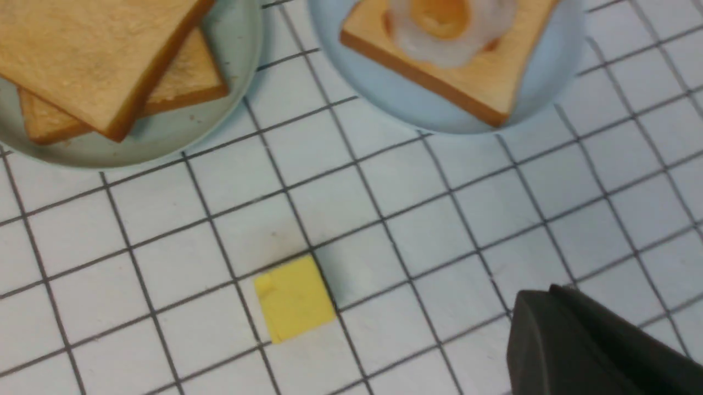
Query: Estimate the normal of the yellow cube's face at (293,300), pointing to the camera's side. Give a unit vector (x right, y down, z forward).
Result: (0.07, -0.21, -0.97)
